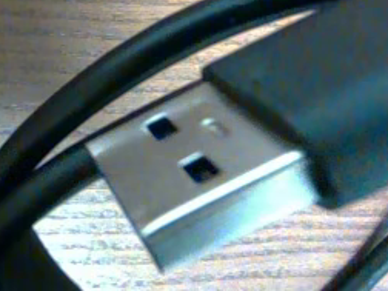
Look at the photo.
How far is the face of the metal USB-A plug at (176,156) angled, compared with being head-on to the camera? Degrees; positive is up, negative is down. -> 32
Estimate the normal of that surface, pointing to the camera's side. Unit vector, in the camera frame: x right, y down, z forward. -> (-0.09, -0.54, -0.83)
